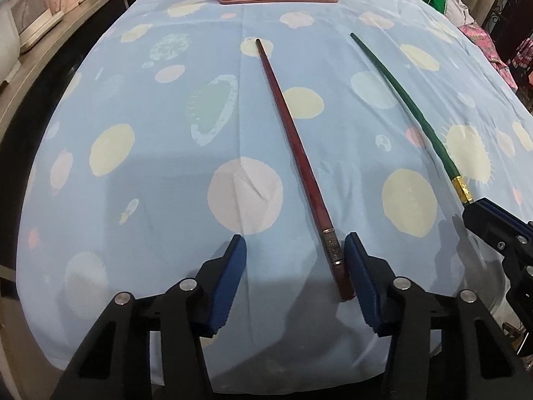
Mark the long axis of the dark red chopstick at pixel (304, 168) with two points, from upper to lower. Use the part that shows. (256, 39) and (349, 299)
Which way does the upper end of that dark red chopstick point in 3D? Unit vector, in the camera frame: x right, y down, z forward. (-0.23, -0.90, 0.37)
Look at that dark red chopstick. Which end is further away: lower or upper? upper
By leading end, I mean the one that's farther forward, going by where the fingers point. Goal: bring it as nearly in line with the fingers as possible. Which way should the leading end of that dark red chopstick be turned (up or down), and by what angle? turn it down by 48 degrees
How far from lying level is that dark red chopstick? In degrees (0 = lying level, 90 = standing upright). 1 degree
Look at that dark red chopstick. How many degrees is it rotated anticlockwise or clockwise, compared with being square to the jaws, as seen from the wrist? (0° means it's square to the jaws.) anticlockwise by 22 degrees
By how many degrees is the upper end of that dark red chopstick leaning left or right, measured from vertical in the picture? left by 20 degrees
